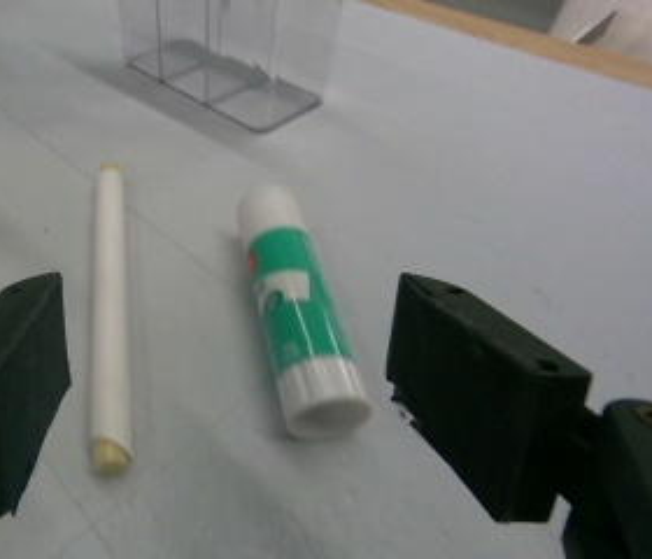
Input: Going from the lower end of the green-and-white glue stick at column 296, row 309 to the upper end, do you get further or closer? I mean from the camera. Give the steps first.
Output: Ends: upper column 263, row 188; lower column 331, row 436
Axis, lower to upper (right, down, forward): (-0.25, -0.74, 0.63)
Result: further
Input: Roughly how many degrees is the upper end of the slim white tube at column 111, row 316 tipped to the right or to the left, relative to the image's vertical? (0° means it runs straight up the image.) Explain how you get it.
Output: Ends: upper column 110, row 164; lower column 112, row 474
Result: 0°
